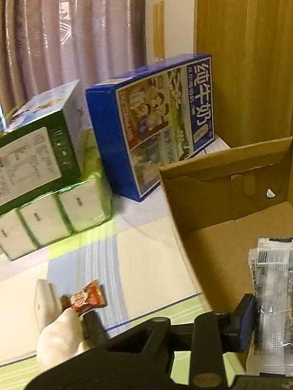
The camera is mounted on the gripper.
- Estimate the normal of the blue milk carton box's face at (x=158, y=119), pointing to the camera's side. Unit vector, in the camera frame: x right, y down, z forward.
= [0.71, 0.22, -0.67]
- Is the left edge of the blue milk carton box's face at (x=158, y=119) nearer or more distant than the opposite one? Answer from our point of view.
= nearer
